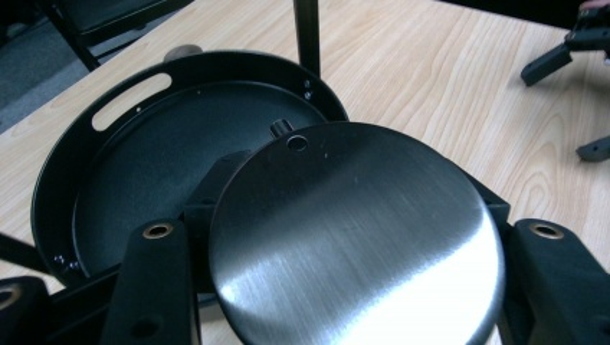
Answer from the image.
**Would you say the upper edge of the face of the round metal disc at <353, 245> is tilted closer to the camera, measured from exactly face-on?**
No.

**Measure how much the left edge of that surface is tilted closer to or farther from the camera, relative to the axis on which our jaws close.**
4 deg farther from the camera.

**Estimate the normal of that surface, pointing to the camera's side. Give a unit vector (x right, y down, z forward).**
[-0.07, -0.60, -0.79]

